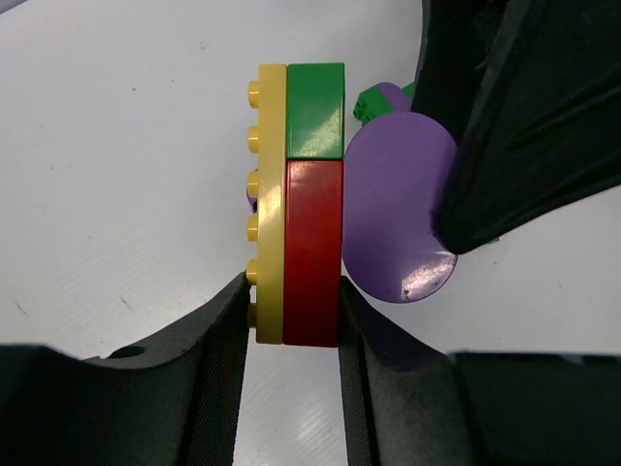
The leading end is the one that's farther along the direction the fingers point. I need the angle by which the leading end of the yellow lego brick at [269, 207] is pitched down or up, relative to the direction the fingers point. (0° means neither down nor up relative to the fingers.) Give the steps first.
Ends: upper [271, 64]; lower [267, 343]
Axis, lower to upper (right, down, forward): (0.02, -1.00, -0.04)
Fingers: (0.01, -0.77, 0.64)
Result: up by 42 degrees
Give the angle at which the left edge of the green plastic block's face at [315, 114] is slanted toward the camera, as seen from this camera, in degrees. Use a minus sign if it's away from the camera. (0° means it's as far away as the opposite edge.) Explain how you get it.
Normal (right, down, forward): (-0.10, 0.03, -0.99)
Result: -5
